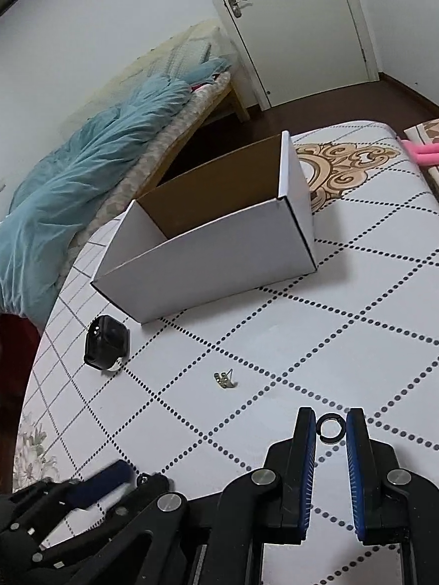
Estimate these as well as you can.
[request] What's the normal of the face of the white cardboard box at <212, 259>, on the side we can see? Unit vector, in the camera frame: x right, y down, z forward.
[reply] [-0.09, 0.78, -0.62]
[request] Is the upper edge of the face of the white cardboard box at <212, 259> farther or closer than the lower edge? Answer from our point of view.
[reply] closer
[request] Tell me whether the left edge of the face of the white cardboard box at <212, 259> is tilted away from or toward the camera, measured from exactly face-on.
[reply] away from the camera
